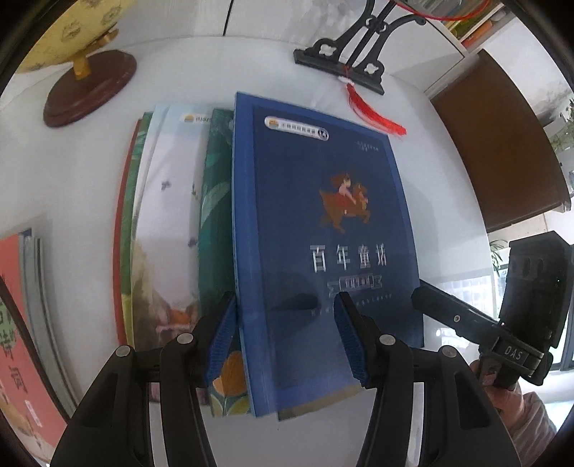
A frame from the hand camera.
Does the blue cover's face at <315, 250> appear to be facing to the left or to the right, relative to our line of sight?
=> Right
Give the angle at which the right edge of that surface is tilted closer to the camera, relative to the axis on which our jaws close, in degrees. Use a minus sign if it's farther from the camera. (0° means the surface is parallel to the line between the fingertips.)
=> -21
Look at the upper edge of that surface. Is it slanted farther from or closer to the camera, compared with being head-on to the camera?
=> Farther
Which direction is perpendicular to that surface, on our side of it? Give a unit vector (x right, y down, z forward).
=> [0.39, -0.25, -0.89]
